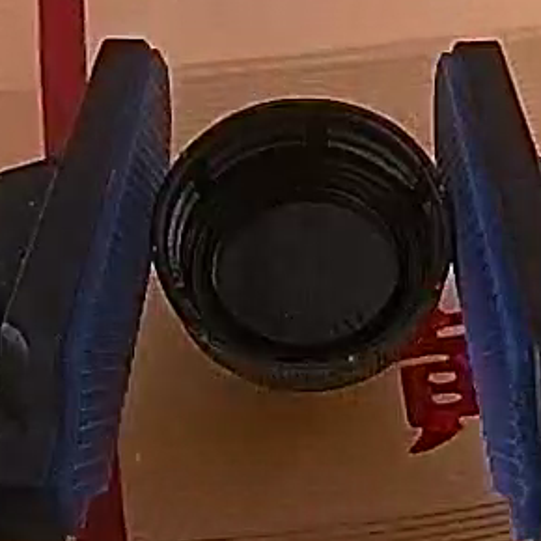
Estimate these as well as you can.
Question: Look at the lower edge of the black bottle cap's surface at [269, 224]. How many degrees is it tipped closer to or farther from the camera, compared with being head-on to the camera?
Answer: 4° closer.

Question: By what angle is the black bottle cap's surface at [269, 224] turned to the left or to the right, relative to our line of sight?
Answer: 1° left.

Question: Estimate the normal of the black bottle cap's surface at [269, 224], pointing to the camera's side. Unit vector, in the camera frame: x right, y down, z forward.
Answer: (-0.02, -0.03, -1.00)

